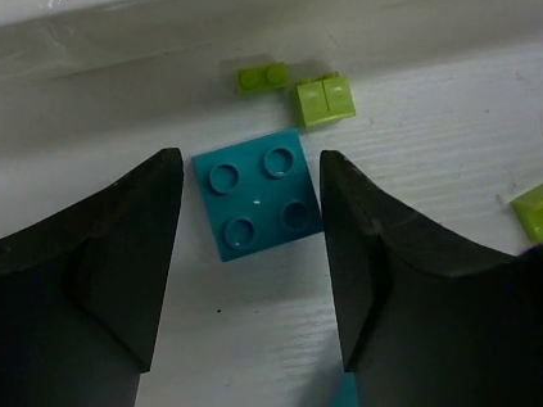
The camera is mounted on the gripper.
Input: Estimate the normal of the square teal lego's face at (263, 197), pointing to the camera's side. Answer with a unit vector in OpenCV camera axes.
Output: (0.05, 0.16, -0.99)
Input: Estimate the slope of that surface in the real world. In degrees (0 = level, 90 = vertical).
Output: 2°
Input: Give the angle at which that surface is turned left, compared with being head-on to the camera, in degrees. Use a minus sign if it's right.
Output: -2
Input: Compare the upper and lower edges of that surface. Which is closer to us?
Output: upper
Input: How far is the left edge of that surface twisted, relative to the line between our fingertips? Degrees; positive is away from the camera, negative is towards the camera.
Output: -4
